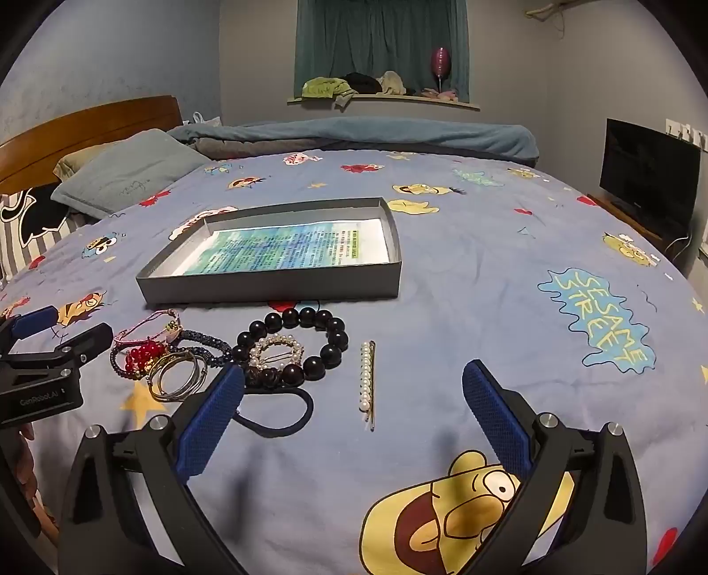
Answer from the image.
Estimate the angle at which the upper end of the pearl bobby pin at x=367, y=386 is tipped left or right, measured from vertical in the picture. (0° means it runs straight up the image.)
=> 0 degrees
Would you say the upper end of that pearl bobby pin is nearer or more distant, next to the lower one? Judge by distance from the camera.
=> more distant
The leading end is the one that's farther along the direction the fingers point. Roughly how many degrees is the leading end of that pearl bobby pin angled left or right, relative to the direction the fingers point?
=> 2 degrees right
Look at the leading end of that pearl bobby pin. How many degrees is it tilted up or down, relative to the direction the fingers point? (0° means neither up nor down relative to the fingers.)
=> 20 degrees up
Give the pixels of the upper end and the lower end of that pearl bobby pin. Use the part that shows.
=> x=367, y=340 and x=367, y=431
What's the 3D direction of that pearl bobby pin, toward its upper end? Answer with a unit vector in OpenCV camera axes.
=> (0.03, -0.56, 0.83)
